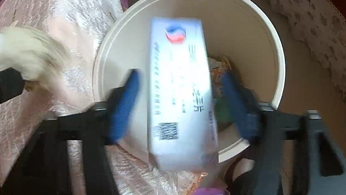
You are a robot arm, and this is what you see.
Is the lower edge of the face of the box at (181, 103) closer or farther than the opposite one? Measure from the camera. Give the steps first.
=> Normal (right, down, forward): x=-0.02, y=-0.20, z=-0.98
Result: closer
